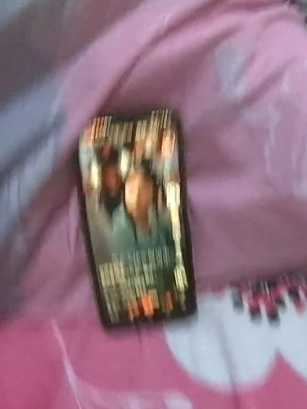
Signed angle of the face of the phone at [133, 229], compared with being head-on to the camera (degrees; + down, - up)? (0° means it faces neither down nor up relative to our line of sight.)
16

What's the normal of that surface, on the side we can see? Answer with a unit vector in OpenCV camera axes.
(0.05, 0.22, -0.97)

